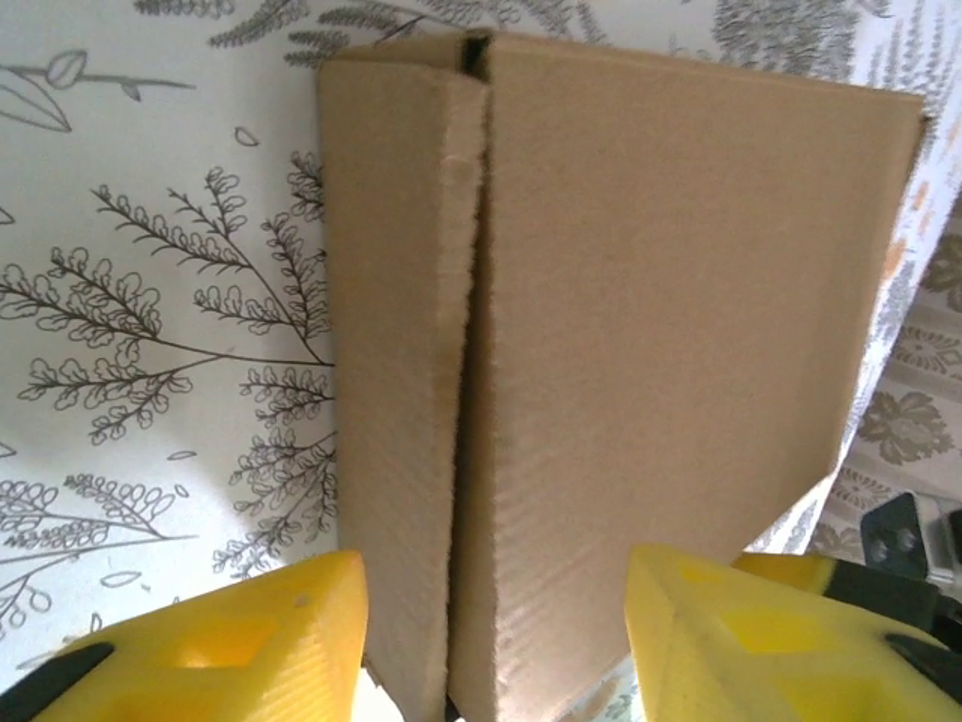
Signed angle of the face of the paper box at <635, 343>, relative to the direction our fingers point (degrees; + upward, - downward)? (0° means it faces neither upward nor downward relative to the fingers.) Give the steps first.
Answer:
Normal (right, down, forward): (0.66, 0.26, -0.71)
Fingers: (0.01, -0.43, 0.90)
Result: 5
